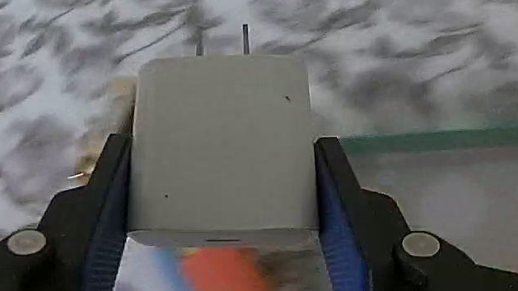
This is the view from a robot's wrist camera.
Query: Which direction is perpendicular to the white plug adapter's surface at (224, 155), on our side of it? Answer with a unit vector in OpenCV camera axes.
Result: (0.02, -0.28, -0.96)
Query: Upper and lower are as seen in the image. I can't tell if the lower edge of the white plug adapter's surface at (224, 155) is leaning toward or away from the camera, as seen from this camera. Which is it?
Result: toward
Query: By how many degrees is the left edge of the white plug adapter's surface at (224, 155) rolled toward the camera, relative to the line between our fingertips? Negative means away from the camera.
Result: -3
